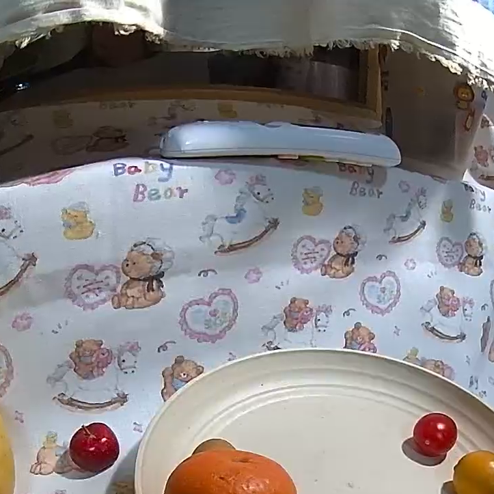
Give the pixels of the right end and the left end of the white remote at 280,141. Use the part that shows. 401,155 and 159,144
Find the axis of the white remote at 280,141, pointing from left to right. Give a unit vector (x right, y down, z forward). [0.95, -0.07, 0.31]
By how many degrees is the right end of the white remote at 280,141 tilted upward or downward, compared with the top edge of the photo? 3 deg down
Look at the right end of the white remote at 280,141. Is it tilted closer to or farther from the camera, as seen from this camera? Farther
